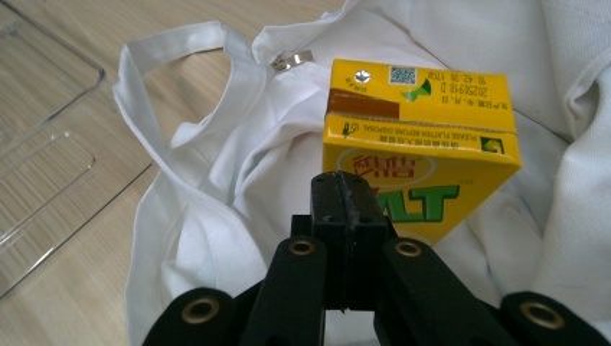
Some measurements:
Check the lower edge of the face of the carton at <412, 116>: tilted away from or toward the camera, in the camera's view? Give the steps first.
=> Normal (right, down, forward): (-0.06, -0.43, -0.90)
Result: toward
